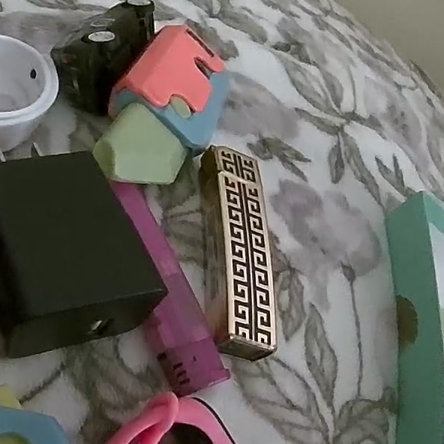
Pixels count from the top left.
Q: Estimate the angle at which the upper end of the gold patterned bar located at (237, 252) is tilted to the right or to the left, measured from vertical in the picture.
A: 5° to the left.
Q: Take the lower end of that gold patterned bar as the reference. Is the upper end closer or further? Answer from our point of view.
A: Further.
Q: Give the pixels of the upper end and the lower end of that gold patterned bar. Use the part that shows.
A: (223, 145) and (241, 360)
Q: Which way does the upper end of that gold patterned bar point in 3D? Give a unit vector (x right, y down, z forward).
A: (-0.04, -0.82, 0.56)
